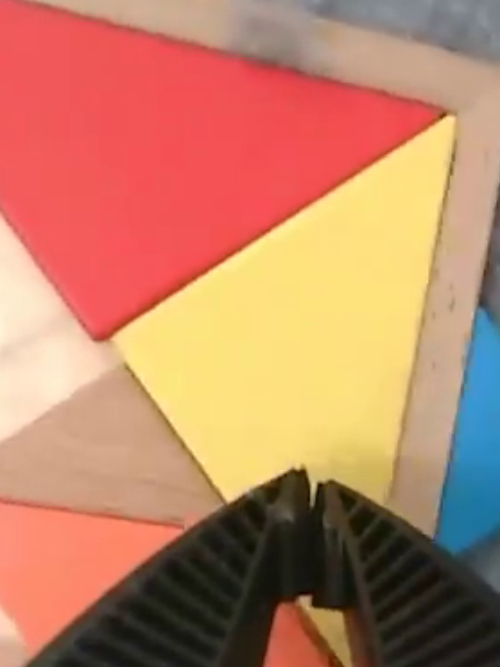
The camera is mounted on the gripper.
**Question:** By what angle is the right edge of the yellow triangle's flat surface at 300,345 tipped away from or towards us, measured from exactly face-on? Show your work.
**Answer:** Normal (right, down, forward): x=0.05, y=-0.04, z=-1.00
Result: Away by 6 degrees

